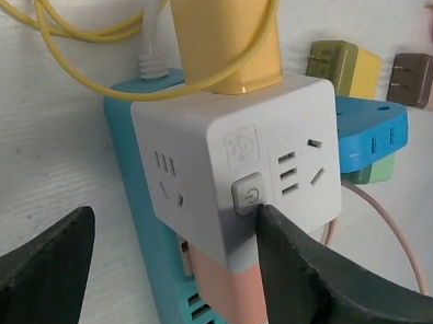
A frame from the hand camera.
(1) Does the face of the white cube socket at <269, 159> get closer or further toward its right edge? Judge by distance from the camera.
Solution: Further
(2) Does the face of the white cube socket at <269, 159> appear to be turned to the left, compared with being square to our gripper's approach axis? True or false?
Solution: False
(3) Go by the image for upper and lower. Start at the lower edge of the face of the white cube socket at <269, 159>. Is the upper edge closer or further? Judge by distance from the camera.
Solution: Closer
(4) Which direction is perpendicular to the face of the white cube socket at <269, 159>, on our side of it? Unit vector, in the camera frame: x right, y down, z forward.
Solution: (0.56, 0.26, -0.78)
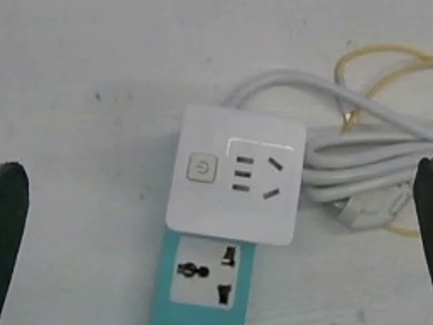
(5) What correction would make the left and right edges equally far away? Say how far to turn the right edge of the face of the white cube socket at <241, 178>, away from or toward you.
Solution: Turn it 5° toward me
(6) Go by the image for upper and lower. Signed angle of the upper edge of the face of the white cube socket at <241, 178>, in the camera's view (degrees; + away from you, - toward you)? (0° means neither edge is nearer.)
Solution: 2
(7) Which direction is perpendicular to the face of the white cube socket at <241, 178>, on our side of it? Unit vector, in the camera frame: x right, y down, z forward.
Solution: (0.05, -0.06, -1.00)
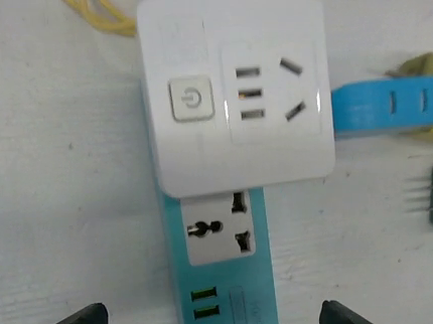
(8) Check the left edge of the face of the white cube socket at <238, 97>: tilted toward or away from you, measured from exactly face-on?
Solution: Toward
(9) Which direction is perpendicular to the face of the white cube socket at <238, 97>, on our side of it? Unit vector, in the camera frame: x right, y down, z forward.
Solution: (0.18, -0.04, -0.98)
